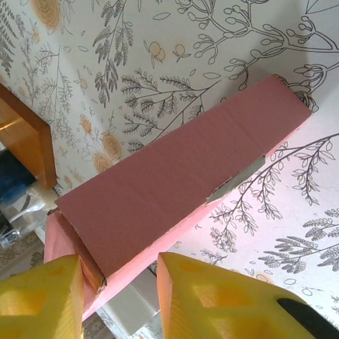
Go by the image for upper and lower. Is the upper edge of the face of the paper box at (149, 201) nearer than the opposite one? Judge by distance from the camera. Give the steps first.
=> Normal (right, down, forward): x=0.37, y=-0.45, z=-0.81
Result: No
